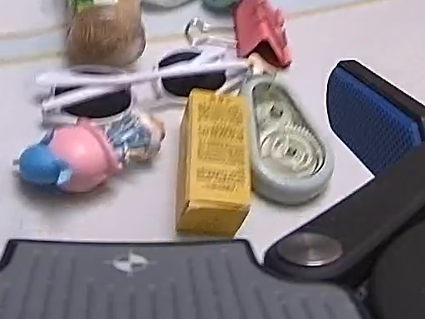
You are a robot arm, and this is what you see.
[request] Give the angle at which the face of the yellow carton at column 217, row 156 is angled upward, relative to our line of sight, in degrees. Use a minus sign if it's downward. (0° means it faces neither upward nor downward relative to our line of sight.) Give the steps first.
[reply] Normal (right, down, forward): x=0.22, y=-0.56, z=-0.80
Result: 35
